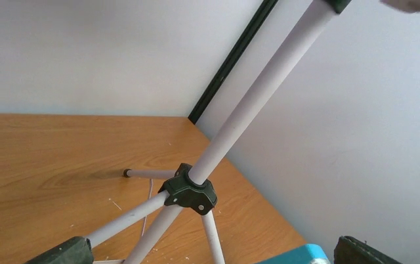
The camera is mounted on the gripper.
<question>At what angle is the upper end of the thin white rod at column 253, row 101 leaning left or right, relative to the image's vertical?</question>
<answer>37 degrees right</answer>
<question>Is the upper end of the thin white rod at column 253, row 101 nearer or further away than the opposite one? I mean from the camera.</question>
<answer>nearer</answer>
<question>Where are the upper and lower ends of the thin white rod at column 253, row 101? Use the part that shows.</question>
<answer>column 327, row 3 and column 192, row 180</answer>
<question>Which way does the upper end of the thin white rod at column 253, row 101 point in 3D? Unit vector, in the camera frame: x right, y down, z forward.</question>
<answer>[0.55, -0.76, -0.36]</answer>
